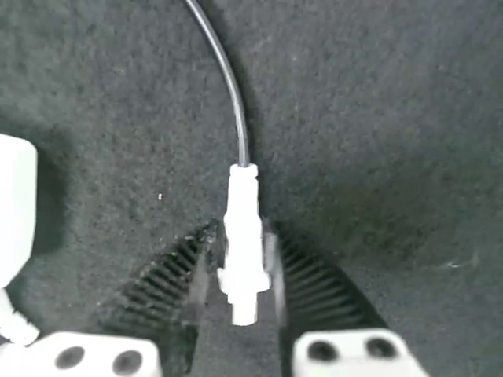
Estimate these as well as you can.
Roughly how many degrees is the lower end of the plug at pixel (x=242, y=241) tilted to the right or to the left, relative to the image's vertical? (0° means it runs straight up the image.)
0°.
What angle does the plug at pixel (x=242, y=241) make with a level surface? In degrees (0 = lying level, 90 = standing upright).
11°.
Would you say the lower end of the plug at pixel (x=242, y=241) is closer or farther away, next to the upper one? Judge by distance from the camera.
Farther away.
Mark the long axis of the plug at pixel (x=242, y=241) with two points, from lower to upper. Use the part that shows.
(x=241, y=325) and (x=242, y=164)
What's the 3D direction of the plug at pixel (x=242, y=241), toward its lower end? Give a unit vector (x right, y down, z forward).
[-0.01, 0.97, 0.23]
